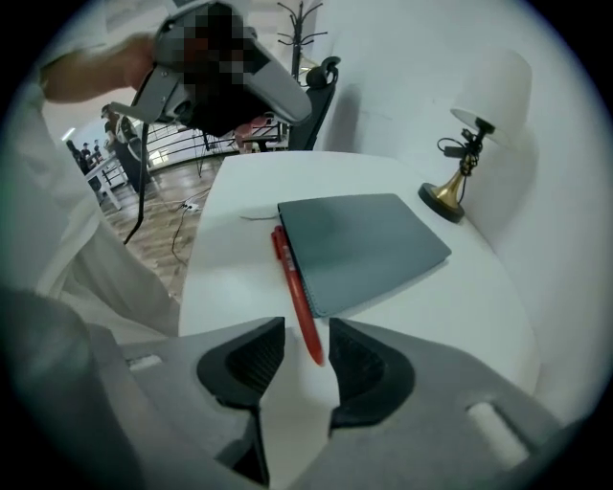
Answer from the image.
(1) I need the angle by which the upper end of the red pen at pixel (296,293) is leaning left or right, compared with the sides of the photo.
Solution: 19 degrees left
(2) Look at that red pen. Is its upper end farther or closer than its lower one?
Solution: Farther
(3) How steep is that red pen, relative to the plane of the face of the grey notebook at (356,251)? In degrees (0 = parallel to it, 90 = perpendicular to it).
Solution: 0 degrees
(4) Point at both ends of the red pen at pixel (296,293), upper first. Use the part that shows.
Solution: (275,226) and (322,365)
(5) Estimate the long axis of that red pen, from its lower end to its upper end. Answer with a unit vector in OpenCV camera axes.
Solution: (-0.33, -0.76, 0.56)
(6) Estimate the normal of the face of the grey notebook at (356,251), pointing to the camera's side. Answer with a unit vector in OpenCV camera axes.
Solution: (0.07, -0.61, -0.79)
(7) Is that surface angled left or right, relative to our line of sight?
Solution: Right
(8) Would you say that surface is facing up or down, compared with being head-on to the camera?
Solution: Up
